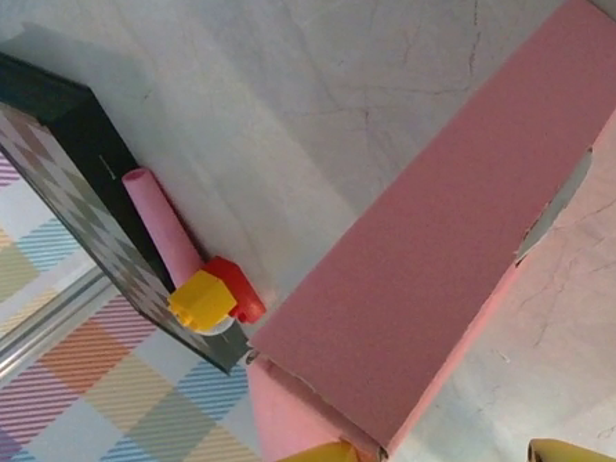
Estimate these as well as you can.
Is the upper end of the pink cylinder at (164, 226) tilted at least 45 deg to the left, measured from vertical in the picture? No
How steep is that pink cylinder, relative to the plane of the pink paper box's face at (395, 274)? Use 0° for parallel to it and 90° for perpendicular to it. 62 deg
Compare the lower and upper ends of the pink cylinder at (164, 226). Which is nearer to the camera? The upper end
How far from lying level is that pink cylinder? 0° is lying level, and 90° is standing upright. 7 deg
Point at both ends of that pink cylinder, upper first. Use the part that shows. (134, 169) and (192, 280)
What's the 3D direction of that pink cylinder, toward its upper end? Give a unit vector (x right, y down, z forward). [-0.26, -0.81, -0.53]
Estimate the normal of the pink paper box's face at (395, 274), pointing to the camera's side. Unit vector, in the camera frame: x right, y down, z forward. [-0.06, -0.51, -0.86]
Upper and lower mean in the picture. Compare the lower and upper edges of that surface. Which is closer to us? The lower edge
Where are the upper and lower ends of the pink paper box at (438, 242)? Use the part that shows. (607, 16) and (274, 461)
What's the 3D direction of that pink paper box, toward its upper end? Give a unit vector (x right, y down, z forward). [0.62, -0.69, 0.37]
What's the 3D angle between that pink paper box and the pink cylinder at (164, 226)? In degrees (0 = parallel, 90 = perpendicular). 79 deg
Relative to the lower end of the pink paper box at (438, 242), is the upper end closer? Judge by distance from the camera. No
